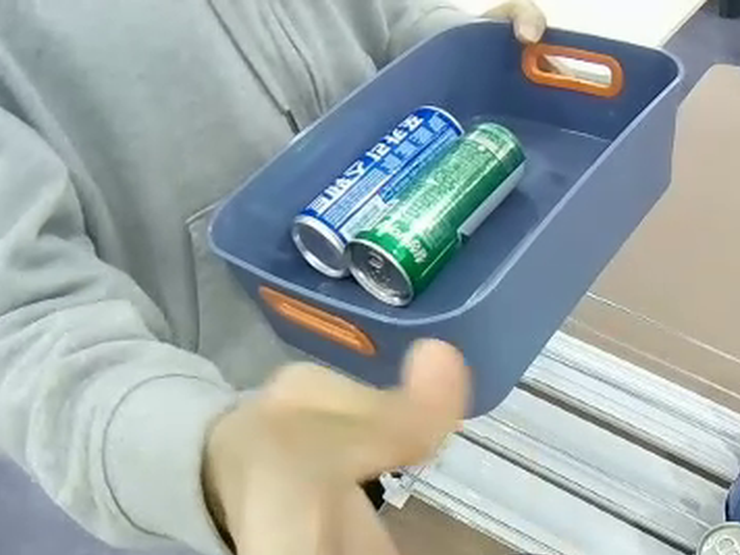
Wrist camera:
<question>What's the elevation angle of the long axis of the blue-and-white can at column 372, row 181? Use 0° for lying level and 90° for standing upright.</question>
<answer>0°</answer>
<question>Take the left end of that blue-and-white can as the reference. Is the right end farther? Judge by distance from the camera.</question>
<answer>Yes</answer>
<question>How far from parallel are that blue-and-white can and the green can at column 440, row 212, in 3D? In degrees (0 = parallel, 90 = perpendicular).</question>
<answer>1°</answer>
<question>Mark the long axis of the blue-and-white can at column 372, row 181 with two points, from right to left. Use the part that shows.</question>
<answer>column 448, row 111 and column 299, row 254</answer>
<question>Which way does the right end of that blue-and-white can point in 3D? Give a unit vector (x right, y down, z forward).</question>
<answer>(0.62, -0.68, 0.40)</answer>
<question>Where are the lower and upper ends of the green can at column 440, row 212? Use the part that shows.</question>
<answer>column 367, row 291 and column 515, row 136</answer>
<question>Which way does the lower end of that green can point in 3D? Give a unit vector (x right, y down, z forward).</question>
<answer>(-0.62, 0.69, -0.38)</answer>
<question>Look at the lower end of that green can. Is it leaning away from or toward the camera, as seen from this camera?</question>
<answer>Toward</answer>
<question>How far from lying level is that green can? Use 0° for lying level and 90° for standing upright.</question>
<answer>0°</answer>
